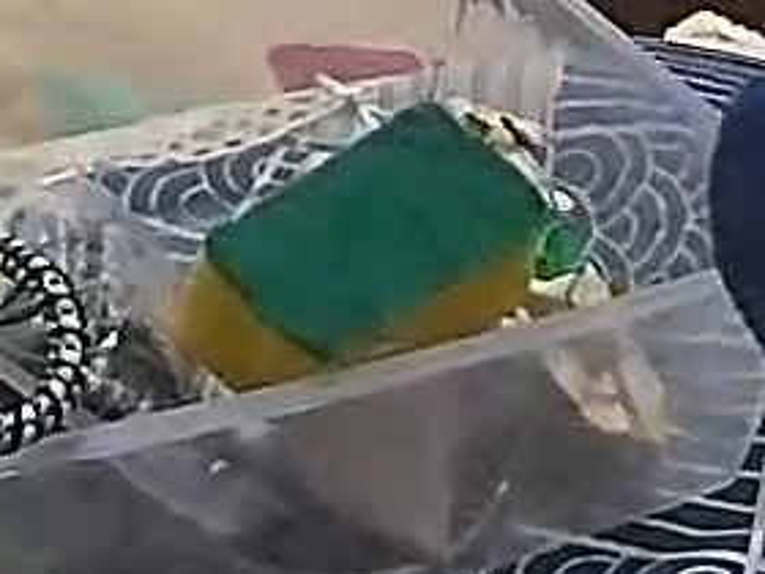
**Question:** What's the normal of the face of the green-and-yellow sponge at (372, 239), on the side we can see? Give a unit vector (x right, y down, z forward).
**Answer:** [0.33, -0.48, -0.82]

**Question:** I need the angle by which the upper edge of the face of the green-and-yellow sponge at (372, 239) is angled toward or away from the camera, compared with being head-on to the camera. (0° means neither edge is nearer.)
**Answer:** 32° away

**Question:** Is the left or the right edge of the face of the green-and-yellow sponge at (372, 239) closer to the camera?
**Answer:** left

